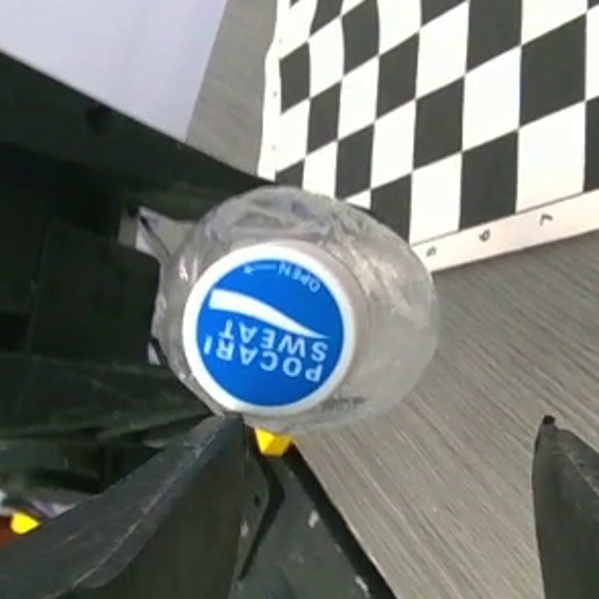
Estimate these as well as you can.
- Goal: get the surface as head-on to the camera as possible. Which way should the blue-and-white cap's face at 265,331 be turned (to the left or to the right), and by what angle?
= turn it right by 6 deg
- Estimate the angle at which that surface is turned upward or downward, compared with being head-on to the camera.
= down by 4 deg
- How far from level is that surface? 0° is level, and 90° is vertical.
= 58 deg
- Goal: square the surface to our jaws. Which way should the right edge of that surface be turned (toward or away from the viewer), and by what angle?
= turn it toward the viewer by 3 deg
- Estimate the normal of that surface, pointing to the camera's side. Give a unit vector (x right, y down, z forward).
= x=-0.07, y=0.04, z=-1.00
